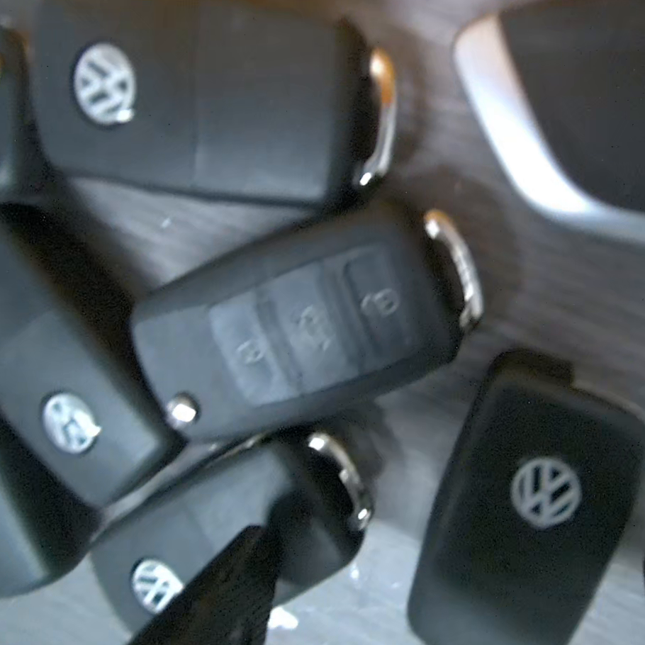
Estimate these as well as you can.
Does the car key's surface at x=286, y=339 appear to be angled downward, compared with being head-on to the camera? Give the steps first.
Normal (right, down, forward): [-0.46, 0.30, -0.84]
Result: yes
